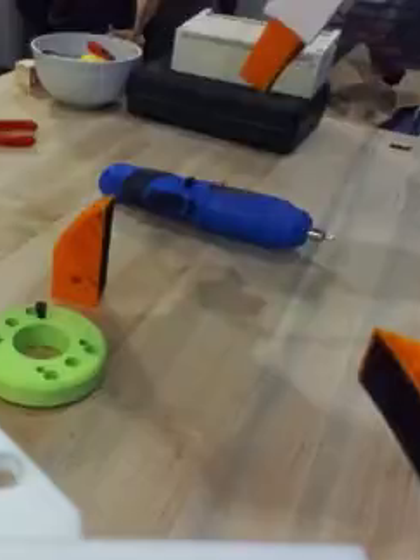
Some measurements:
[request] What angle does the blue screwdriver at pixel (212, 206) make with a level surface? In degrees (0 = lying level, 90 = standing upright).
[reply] 1°.
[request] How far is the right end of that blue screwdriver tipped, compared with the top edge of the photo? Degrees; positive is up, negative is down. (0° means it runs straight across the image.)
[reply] -16
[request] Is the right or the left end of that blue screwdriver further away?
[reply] Left.
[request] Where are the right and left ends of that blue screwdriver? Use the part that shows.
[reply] (331, 241) and (100, 174)
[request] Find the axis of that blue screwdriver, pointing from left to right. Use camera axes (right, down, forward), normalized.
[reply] (0.91, 0.33, -0.24)
